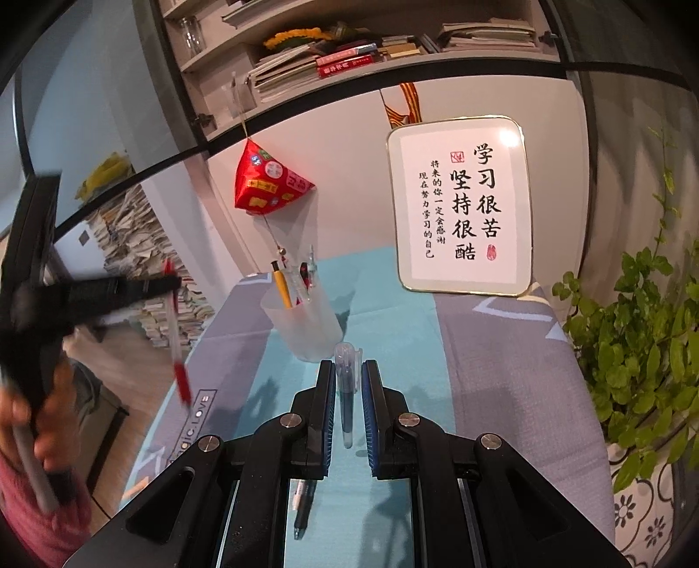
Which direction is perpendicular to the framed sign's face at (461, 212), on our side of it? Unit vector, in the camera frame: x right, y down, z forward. x=-0.51, y=0.22, z=-0.83
